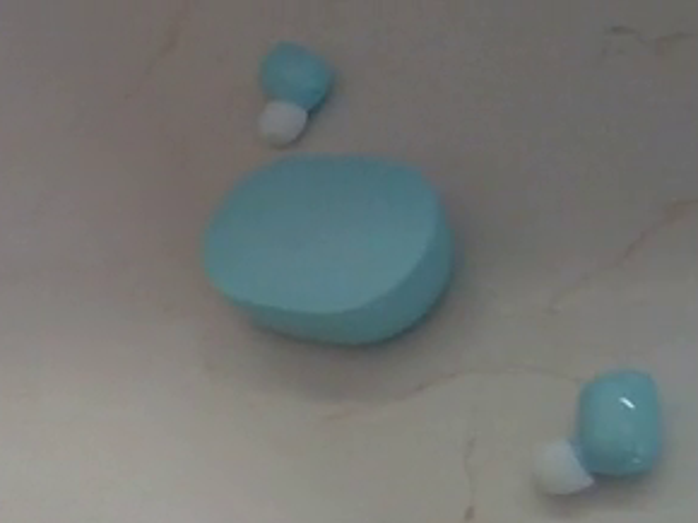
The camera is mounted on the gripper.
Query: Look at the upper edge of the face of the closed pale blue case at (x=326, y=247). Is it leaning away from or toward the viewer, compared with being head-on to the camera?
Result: Away.
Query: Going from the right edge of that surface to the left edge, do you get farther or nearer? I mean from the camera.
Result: Farther.
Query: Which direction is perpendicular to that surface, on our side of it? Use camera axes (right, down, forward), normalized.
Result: [-0.35, -0.49, -0.80]
